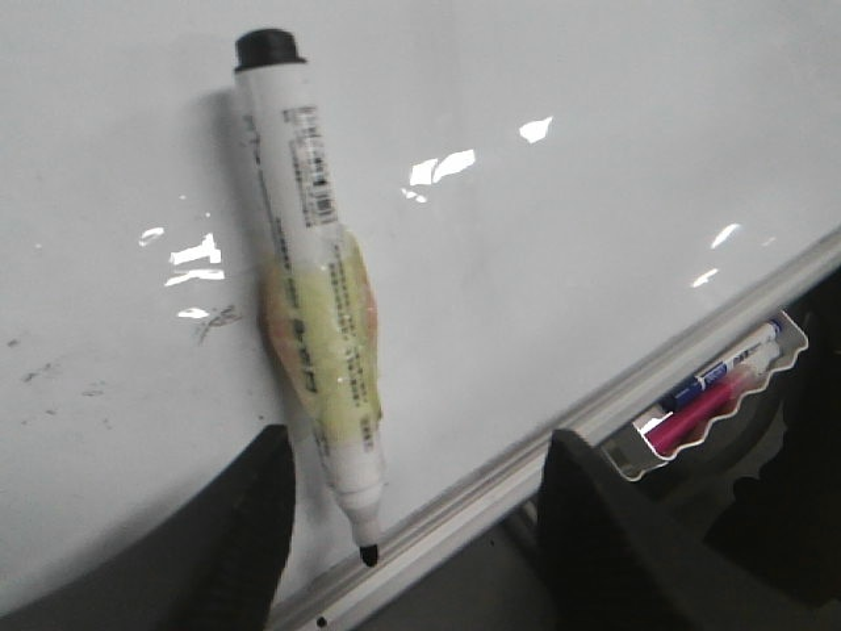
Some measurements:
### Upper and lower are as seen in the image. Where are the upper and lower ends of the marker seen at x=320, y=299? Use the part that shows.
x=264, y=29 and x=374, y=564

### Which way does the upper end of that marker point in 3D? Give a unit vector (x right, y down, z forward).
x=-0.16, y=-0.94, z=-0.30

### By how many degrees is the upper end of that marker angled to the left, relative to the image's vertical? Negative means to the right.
12

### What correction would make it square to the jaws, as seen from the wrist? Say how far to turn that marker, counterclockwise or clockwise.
Turn it 11° CW.

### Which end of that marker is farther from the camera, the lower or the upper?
Lower.

